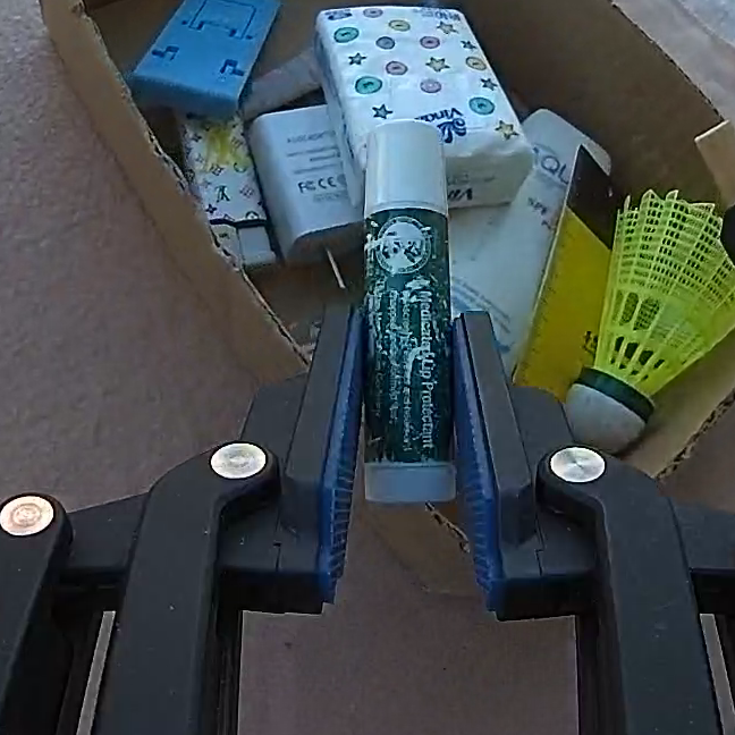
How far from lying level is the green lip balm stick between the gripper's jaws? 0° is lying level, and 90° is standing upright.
1°.
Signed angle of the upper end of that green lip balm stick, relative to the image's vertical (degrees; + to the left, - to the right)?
0
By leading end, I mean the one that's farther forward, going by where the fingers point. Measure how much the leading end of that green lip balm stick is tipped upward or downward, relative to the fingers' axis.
Upward by 40°.
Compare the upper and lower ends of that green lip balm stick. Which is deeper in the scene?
The upper end.
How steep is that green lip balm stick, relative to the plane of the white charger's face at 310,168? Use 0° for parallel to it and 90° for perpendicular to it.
1°.
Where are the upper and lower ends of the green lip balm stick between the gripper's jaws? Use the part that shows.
407,119 and 407,504
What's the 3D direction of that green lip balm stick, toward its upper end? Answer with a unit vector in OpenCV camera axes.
(0.02, -0.96, 0.28)
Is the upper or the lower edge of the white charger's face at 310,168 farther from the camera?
The upper edge.
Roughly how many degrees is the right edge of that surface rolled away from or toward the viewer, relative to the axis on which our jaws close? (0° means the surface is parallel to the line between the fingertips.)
Away from the viewer by 11°.
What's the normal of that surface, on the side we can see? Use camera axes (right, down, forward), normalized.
(0.16, -0.29, -0.95)
